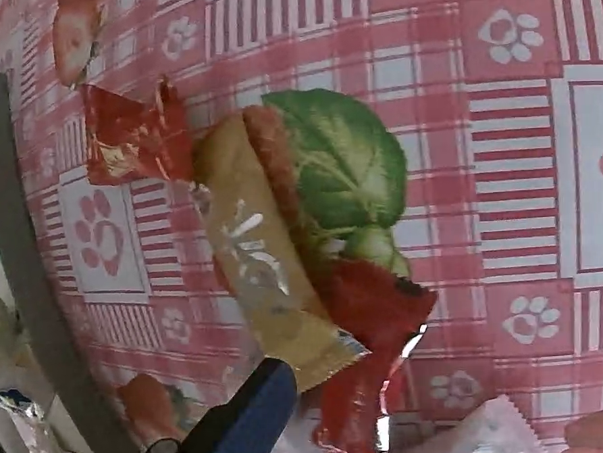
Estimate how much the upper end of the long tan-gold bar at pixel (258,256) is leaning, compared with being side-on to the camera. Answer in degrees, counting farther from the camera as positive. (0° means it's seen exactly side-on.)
8

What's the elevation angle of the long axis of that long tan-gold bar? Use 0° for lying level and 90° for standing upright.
8°

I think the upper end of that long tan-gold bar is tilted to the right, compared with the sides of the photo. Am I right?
No

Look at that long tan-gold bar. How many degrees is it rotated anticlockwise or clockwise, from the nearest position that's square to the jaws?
25° anticlockwise

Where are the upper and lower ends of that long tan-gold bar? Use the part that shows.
(211,123) and (320,383)

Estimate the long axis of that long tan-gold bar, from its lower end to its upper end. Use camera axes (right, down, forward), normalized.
x=-0.40, y=-0.90, z=0.15

